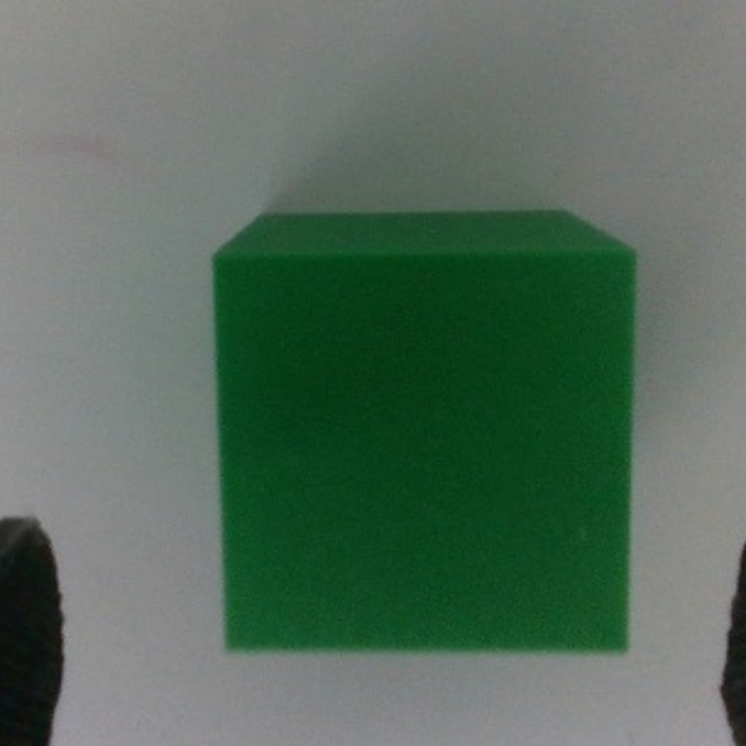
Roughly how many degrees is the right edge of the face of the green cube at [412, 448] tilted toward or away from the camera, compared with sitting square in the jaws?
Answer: Toward by 2 degrees.
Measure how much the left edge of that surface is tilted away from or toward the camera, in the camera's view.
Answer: Toward by 2 degrees.
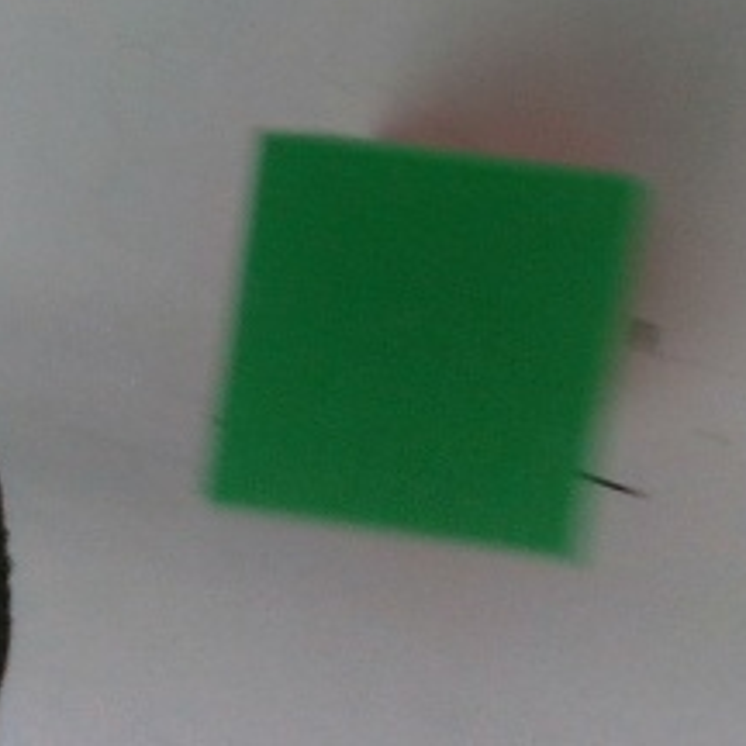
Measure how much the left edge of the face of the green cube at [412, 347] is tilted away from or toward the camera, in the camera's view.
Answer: Away by 2 degrees.
